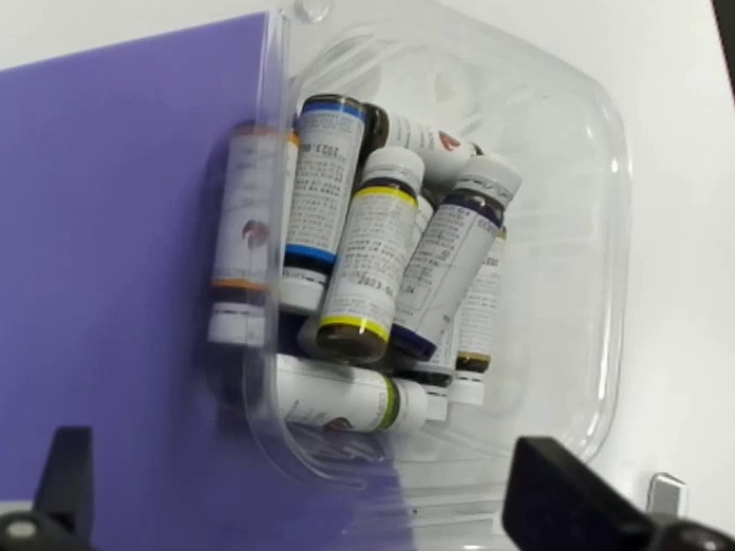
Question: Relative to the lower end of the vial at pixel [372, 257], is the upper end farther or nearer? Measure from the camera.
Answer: farther

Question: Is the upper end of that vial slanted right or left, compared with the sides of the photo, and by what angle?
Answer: right by 14°

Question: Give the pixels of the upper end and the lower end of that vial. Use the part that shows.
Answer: [399, 147] and [347, 361]

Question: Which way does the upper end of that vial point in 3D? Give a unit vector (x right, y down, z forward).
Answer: (0.19, -0.86, 0.48)

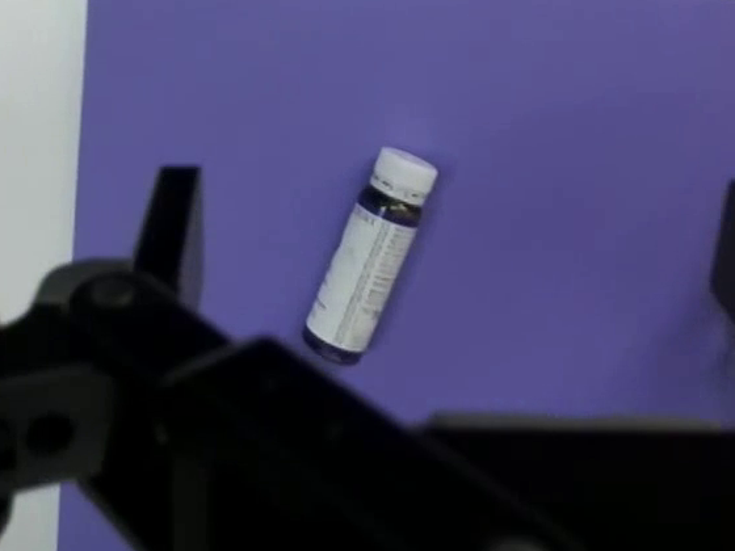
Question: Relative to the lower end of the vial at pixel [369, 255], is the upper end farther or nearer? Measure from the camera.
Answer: nearer

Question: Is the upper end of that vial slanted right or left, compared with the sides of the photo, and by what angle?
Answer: right by 22°

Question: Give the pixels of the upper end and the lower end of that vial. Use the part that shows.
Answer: [410, 154] and [327, 359]

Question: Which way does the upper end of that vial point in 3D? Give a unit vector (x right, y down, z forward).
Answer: (0.37, -0.89, -0.26)

